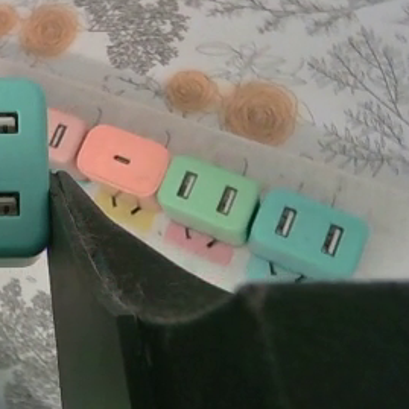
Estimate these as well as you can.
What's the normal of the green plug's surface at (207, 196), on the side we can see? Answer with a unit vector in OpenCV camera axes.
x=-0.09, y=-0.20, z=-0.98

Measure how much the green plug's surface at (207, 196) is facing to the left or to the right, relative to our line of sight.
To the left by 5 deg

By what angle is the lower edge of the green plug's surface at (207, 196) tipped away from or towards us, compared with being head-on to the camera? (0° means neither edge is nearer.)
Towards us by 12 deg

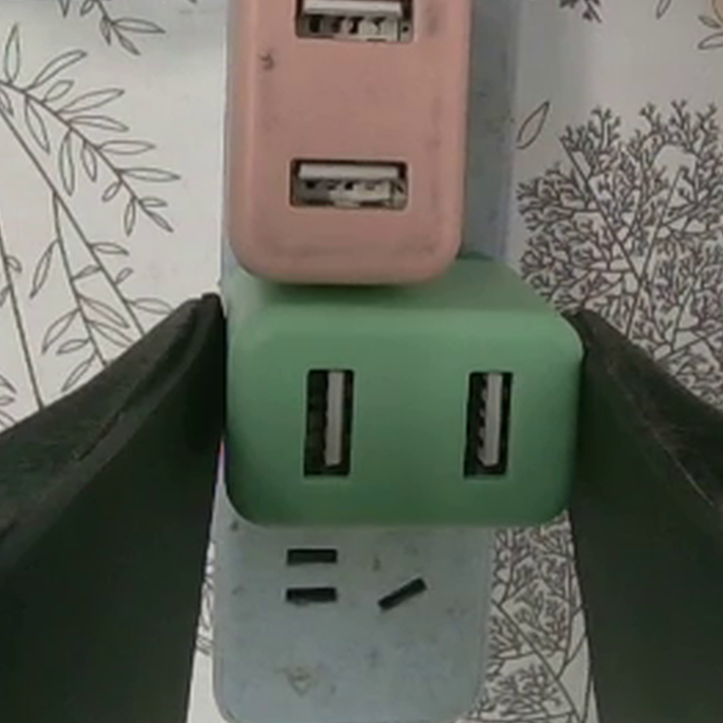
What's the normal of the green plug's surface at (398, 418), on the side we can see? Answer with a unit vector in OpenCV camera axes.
x=0.10, y=0.26, z=-0.96

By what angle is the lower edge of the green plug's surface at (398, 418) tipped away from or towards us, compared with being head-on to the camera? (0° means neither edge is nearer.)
Away from us by 18 deg

